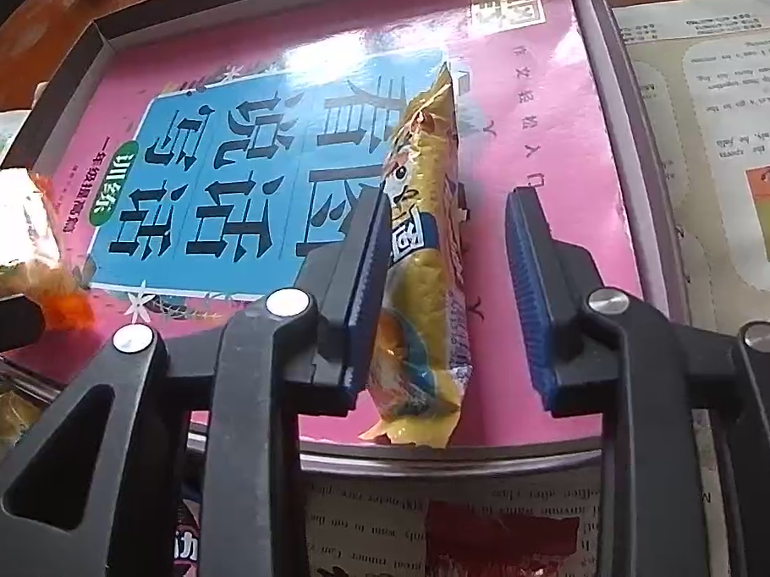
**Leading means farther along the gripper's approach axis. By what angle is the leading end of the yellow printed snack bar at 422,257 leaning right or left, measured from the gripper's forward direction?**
2° left

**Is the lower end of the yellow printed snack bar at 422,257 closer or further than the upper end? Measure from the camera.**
closer

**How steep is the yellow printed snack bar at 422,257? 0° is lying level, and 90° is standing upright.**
0°

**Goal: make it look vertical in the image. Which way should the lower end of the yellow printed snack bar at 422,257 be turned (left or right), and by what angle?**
0°

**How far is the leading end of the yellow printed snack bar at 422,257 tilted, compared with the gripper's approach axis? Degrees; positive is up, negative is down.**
28

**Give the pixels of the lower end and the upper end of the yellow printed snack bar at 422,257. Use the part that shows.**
423,446 and 425,65

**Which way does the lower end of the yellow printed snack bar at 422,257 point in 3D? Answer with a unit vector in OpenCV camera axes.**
[-0.05, 0.92, -0.38]

